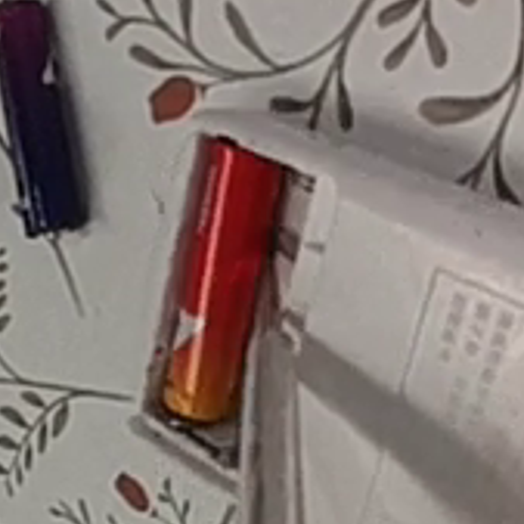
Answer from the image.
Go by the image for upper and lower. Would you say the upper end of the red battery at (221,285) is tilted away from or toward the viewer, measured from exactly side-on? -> Toward the viewer.
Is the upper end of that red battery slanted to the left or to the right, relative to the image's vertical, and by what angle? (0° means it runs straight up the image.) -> To the right by 13 deg.
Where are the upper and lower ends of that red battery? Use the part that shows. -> (252,146) and (191,423)
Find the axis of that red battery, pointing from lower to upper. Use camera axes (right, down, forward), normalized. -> [0.22, -0.95, -0.23]
